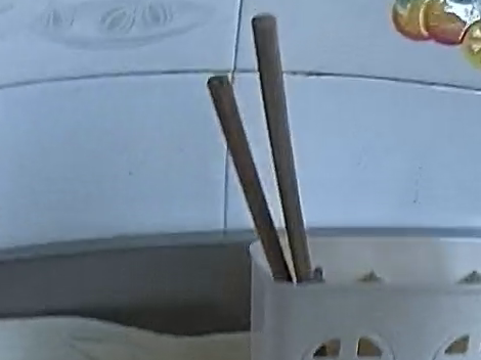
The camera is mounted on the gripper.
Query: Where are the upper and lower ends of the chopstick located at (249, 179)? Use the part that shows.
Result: (216, 75) and (284, 283)
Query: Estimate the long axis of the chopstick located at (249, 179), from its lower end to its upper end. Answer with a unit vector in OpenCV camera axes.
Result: [-0.29, -0.83, -0.48]
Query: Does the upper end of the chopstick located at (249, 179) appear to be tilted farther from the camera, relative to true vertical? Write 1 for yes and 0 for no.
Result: 0
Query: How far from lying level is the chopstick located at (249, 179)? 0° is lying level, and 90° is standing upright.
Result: 65°.
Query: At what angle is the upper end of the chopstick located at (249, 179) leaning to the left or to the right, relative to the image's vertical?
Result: To the left by 18°.
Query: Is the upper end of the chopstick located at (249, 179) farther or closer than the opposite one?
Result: Closer.
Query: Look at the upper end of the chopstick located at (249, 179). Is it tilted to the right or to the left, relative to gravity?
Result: To the left.
